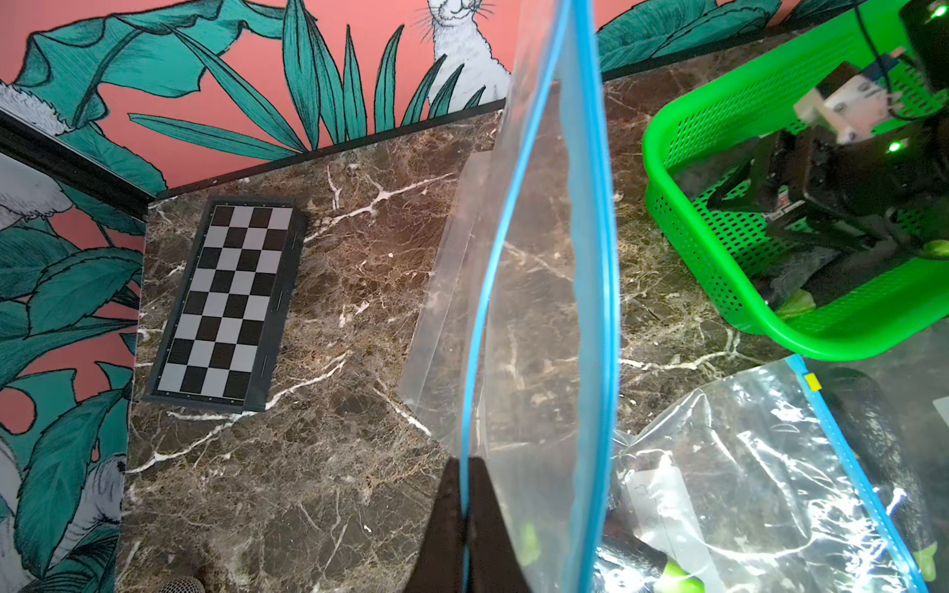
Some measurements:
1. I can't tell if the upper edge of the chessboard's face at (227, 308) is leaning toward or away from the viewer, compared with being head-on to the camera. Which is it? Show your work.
Normal (right, down, forward): (-0.07, -0.27, -0.96)
Result: away
